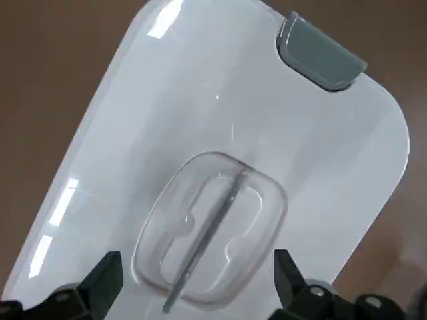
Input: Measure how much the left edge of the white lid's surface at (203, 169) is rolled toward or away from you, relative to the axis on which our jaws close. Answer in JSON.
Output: {"direction": "toward", "degrees": 6}
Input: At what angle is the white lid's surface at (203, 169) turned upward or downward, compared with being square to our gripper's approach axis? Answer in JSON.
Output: {"direction": "down", "degrees": 6}
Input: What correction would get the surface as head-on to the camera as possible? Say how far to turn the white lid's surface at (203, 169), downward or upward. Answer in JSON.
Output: {"turn": "up", "degrees": 14}
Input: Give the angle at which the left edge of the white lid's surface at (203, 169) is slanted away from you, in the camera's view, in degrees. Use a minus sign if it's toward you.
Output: -4
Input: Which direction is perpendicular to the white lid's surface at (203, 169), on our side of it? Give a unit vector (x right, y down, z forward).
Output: [0.10, 0.21, -0.97]
